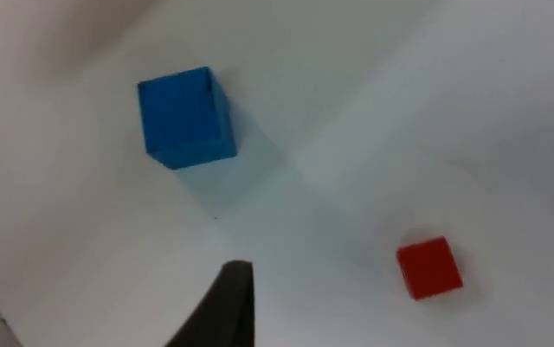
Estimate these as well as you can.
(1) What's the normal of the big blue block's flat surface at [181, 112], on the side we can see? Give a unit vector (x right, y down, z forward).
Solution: (-0.11, -0.19, -0.98)
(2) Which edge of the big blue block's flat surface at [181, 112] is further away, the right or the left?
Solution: Left.
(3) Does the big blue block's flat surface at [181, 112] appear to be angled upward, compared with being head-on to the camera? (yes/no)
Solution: Yes.
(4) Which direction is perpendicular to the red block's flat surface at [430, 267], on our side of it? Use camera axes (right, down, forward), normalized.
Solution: (-0.08, -0.19, -0.98)
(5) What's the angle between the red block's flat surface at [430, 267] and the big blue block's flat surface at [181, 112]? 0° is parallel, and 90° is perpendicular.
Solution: 2°.
